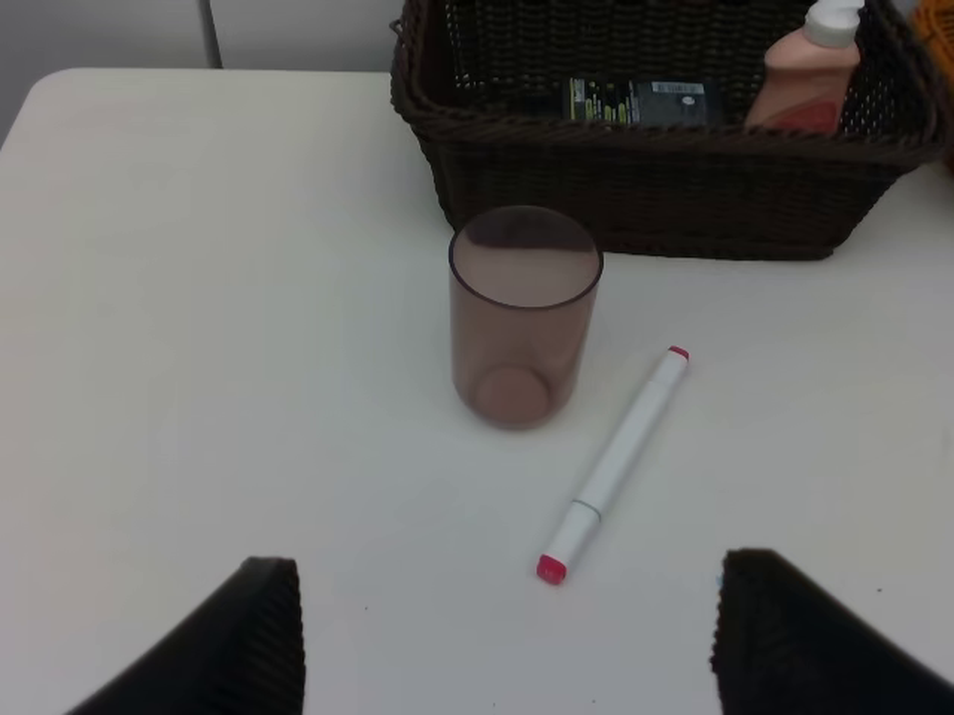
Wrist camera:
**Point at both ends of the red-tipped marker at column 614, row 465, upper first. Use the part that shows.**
column 682, row 350 and column 545, row 582

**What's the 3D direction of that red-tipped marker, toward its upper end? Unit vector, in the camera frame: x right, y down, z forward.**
x=0.51, y=-0.64, z=0.57

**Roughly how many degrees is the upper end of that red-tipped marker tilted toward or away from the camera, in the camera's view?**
away by 35°

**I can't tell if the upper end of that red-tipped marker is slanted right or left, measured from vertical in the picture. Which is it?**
right

